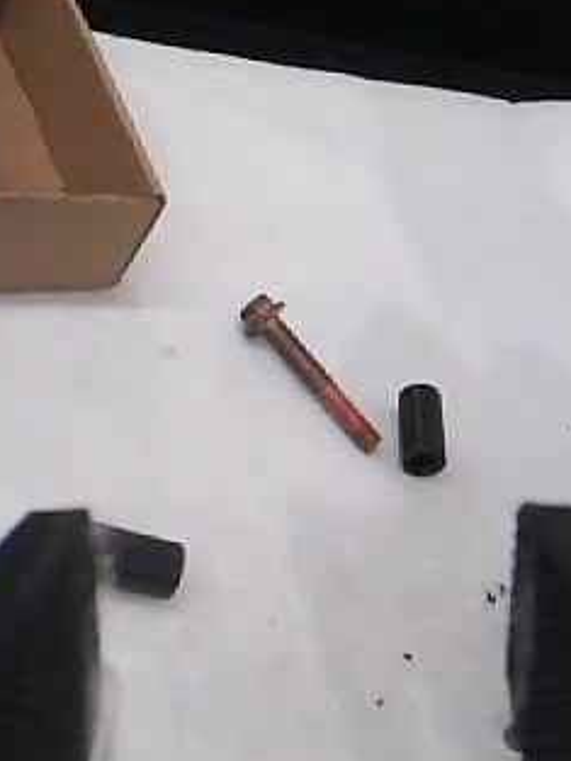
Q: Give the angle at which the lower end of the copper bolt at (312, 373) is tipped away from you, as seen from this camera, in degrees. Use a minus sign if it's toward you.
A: -6
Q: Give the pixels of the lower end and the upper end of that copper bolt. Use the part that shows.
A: (375, 446) and (249, 301)
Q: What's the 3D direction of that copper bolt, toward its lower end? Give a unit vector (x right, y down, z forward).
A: [0.65, 0.75, -0.12]
